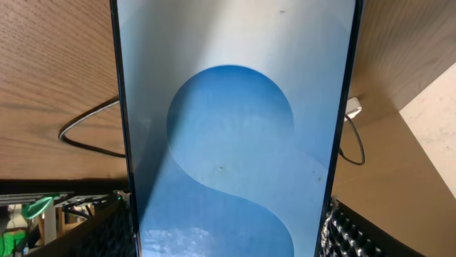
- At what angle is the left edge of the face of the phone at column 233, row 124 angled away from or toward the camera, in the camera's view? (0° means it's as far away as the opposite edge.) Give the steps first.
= Normal (right, down, forward): [0.00, 0.31, -0.95]
Result: toward by 1°
